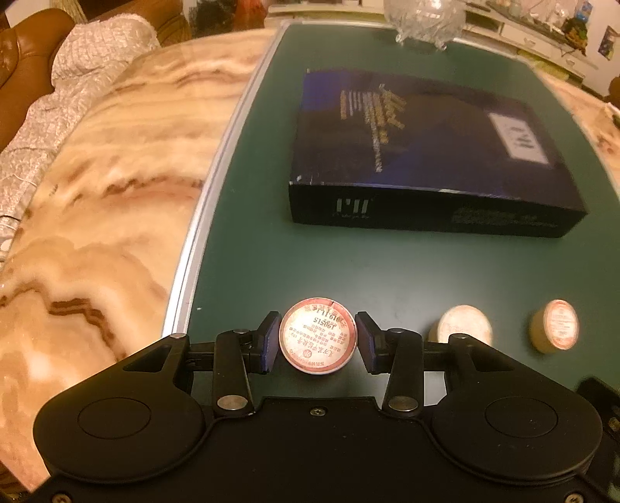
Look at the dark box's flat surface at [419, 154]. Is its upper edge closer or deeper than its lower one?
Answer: deeper
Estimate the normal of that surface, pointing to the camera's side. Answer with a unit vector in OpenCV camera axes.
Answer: (-0.04, -0.44, -0.89)
